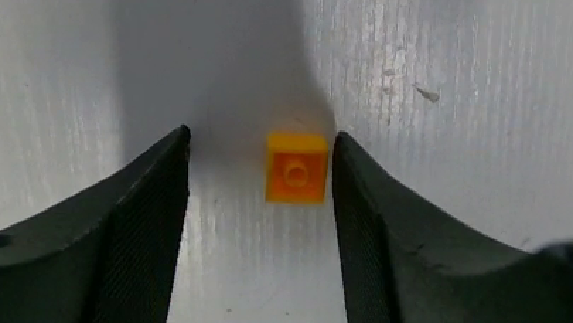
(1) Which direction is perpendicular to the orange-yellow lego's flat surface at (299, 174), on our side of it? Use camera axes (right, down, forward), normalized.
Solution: (0.00, 0.40, -0.91)
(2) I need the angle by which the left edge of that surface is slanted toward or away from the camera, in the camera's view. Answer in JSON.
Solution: {"direction": "toward", "degrees": 1}
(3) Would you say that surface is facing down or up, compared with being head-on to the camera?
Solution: Down
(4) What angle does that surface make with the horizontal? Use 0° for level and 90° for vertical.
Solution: 4°
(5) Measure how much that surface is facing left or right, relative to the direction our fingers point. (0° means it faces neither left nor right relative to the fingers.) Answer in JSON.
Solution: {"direction": "none", "degrees": 0}
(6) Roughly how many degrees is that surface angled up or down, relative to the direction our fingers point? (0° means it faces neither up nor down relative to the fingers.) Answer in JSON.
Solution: {"direction": "up", "degrees": 35}
